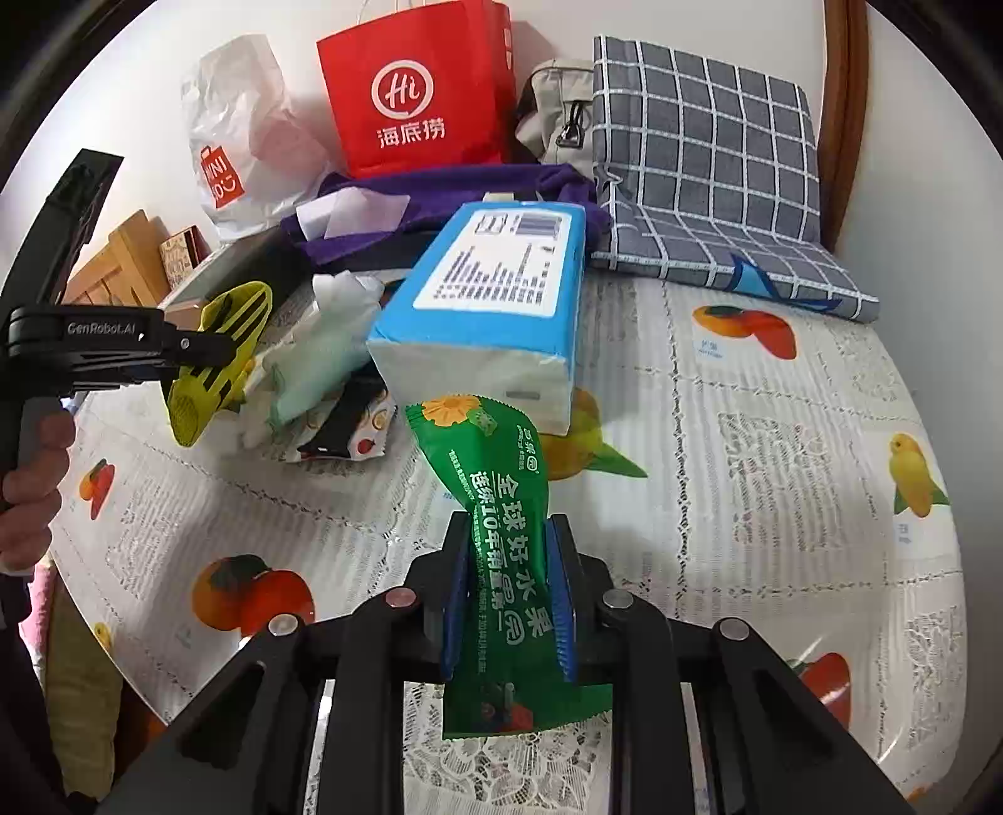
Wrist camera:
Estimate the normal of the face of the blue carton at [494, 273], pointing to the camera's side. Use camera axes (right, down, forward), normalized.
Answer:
x=-0.08, y=-0.62, z=-0.78
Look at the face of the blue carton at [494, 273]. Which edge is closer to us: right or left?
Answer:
right
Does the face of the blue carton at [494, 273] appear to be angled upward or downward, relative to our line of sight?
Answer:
up
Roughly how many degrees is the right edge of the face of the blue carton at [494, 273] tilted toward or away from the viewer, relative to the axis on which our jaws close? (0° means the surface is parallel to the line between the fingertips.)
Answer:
4° toward
